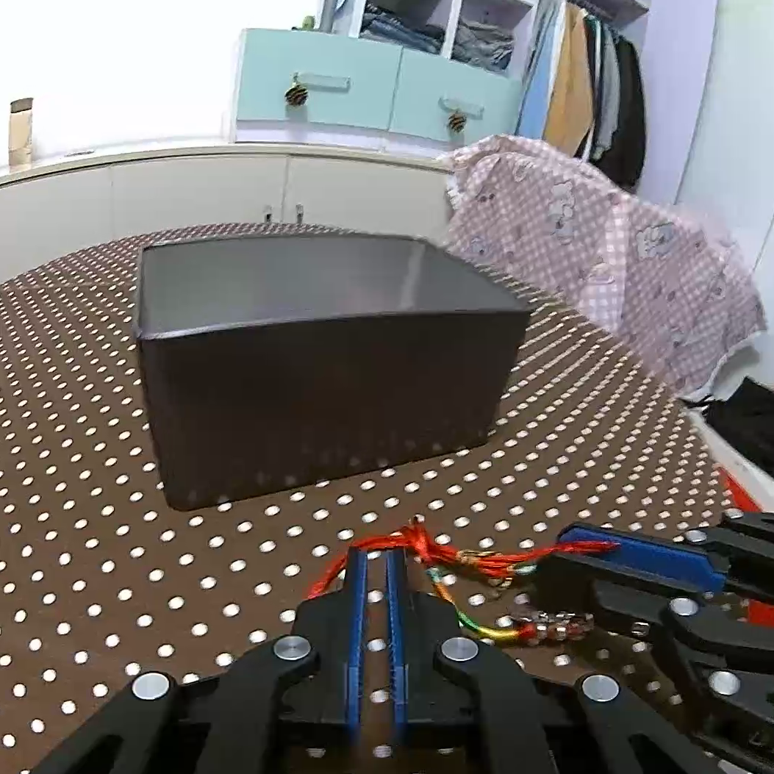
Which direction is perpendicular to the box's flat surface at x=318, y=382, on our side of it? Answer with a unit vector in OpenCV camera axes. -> x=0.44, y=0.54, z=-0.72
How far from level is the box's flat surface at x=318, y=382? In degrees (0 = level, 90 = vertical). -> 90 degrees.
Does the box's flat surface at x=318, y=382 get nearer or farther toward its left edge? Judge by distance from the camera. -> Nearer.
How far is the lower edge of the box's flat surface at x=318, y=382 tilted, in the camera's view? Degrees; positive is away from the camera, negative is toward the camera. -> 34
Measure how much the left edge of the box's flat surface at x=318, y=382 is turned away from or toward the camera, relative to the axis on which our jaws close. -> Toward the camera by 24 degrees.
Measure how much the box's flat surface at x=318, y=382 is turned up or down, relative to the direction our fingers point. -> Down by 28 degrees.
